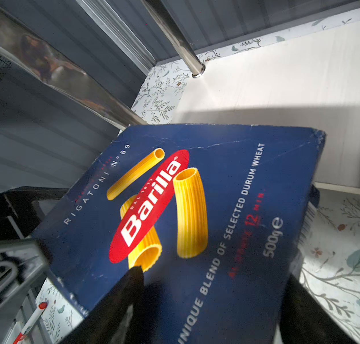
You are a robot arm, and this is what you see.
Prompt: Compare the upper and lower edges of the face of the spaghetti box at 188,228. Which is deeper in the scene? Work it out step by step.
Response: Normal (right, down, forward): [-0.48, -0.62, -0.62]
Result: The upper edge.

